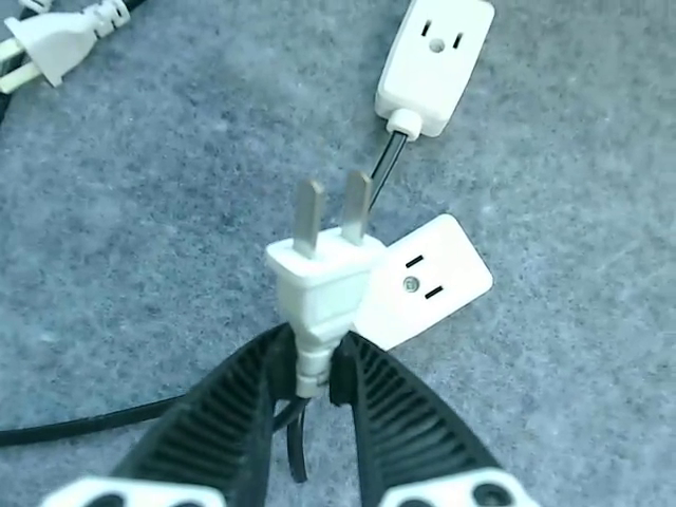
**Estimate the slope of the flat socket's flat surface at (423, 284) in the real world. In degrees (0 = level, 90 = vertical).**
2°

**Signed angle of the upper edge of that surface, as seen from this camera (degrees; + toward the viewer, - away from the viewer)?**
-6

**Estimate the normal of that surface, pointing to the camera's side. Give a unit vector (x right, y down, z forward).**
x=0.04, y=-0.16, z=-0.99

